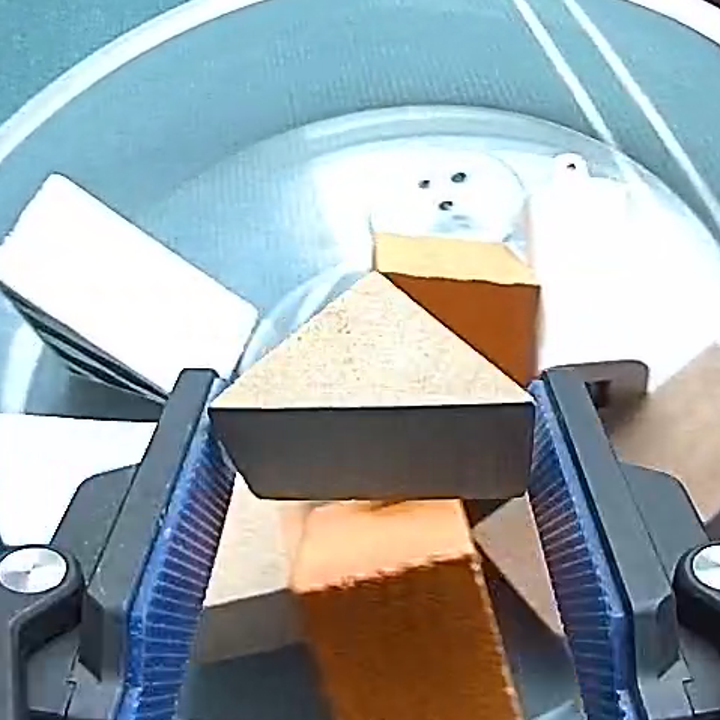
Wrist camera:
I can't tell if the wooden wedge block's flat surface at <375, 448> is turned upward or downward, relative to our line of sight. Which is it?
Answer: down
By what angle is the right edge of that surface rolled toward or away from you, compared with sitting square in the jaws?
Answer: 0°
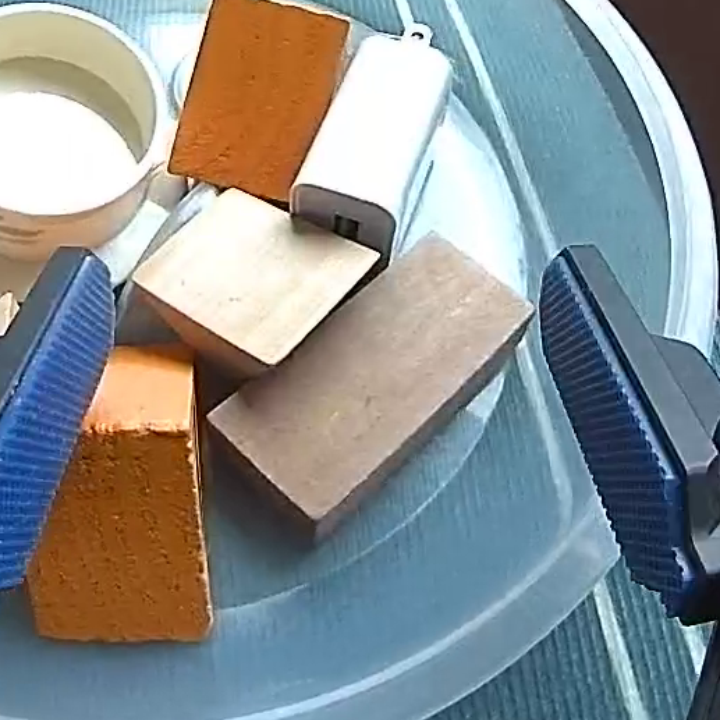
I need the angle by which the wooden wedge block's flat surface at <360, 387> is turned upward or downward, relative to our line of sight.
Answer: up by 23°
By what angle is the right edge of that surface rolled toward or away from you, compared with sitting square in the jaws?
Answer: away by 4°
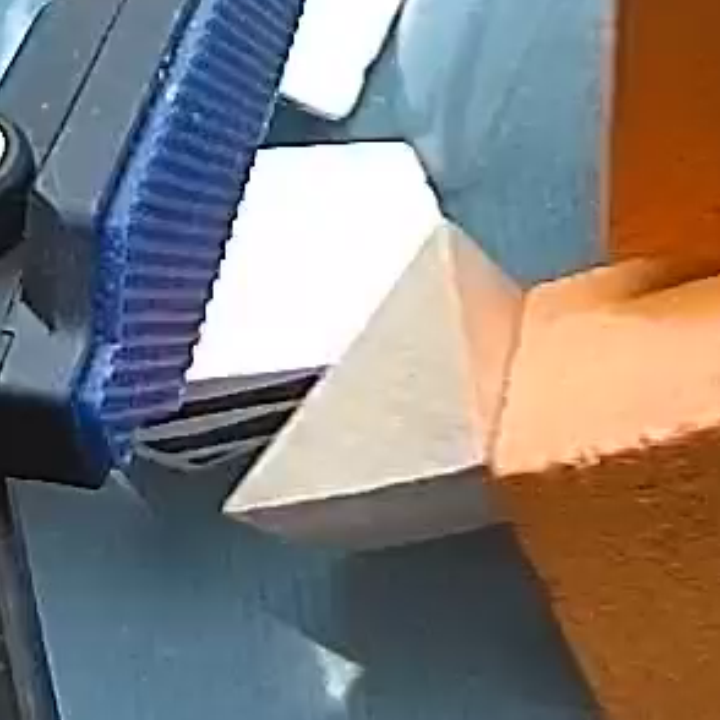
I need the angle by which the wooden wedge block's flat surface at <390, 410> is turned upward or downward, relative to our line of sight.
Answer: up by 13°
